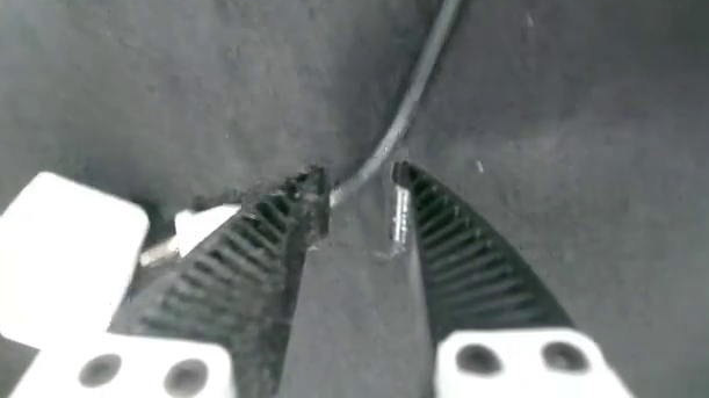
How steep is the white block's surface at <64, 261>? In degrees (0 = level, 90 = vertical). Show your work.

Normal (right, down, forward): x=0.13, y=0.53, z=-0.84
Up: x=-0.03, y=0.64, z=-0.77
Result: 12°

